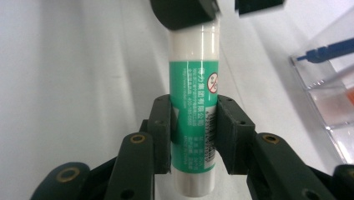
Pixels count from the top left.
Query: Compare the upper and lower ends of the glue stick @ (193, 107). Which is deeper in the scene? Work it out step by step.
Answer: Ends: lower (193, 197); upper (192, 21)
Axis, upper to lower (right, down, forward): (0.02, 0.99, 0.15)
Result: the lower end
